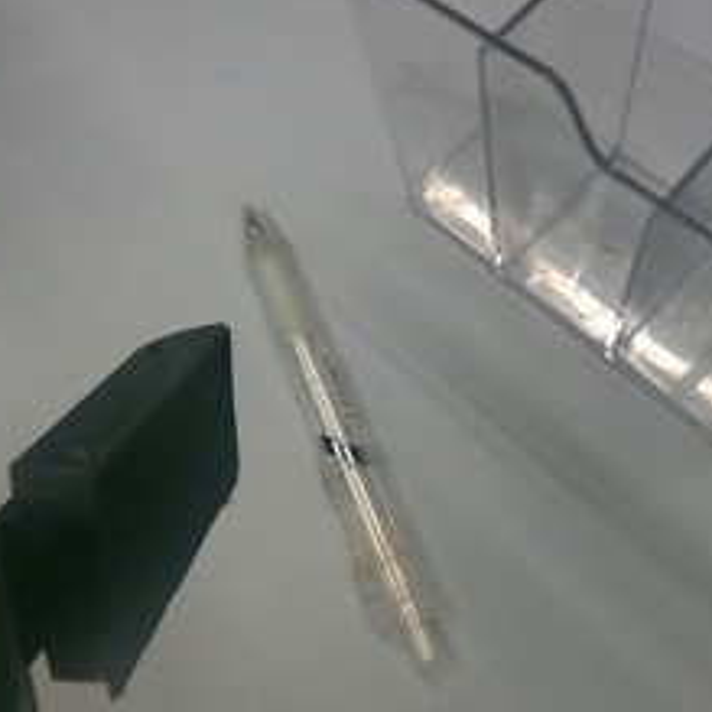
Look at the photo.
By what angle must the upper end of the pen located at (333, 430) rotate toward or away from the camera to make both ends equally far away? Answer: Turn it 20° toward the camera.
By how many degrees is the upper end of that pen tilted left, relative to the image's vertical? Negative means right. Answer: 19
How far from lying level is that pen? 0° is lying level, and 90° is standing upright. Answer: 0°.
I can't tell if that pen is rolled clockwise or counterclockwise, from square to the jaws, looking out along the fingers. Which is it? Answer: Counterclockwise.
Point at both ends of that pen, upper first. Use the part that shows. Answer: (256, 202) and (416, 672)
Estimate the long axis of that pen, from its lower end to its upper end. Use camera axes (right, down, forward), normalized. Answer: (-0.32, -0.87, 0.38)
